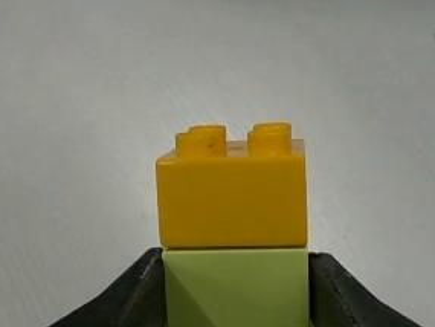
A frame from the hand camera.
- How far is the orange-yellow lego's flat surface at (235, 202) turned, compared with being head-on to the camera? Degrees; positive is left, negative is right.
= 5
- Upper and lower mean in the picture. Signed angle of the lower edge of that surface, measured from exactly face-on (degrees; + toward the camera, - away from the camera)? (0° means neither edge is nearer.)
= -11
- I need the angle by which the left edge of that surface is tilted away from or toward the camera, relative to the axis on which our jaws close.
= 4° away from the camera
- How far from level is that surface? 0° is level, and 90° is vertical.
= 39°
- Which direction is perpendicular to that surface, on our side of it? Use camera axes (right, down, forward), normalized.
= x=-0.12, y=0.13, z=-0.98
